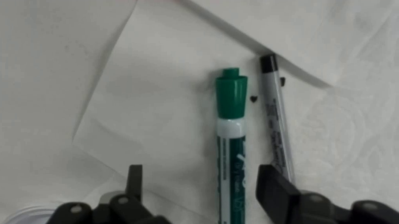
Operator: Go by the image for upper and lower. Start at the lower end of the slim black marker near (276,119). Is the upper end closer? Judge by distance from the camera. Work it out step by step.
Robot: Ends: upper (266,54); lower (286,183)
Axis, lower to upper (right, down, forward): x=-0.23, y=-0.94, z=-0.23
Result: Yes.
